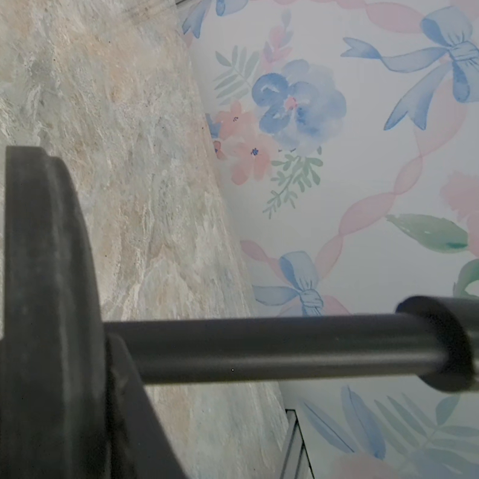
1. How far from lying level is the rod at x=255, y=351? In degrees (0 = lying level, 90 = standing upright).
49 deg
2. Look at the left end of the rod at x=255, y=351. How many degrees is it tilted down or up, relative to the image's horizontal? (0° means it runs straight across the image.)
down by 3 deg
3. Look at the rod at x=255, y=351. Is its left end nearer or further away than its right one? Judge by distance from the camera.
nearer
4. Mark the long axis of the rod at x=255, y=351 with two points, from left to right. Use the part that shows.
x=107, y=358 and x=443, y=341
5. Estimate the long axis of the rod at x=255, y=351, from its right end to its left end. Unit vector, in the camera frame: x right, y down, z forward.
(-0.88, 0.07, -0.46)
